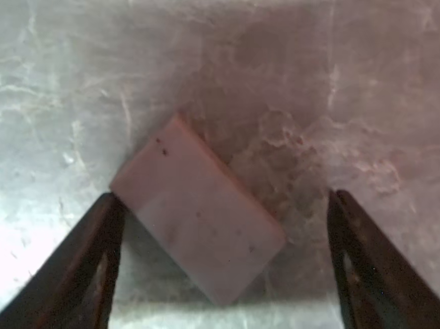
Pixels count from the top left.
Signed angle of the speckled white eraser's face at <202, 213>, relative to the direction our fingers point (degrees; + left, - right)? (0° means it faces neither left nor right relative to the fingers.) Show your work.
Normal (right, down, forward): x=0.01, y=0.35, z=-0.94
Fingers: x=0.02, y=-0.74, z=0.67
Result: -1
